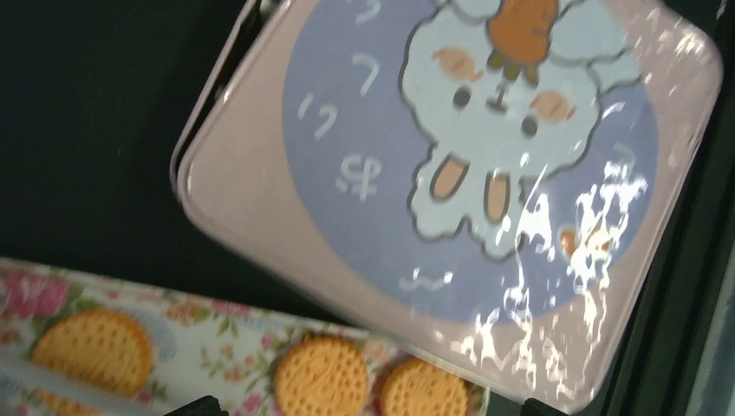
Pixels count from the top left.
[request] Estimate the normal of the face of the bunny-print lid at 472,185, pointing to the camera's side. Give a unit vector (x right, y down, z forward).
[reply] [0.13, -0.12, -0.98]
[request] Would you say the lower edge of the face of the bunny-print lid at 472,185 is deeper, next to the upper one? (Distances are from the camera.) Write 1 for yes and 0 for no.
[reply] 0
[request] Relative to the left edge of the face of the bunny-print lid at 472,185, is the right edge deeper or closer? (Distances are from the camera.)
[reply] Deeper
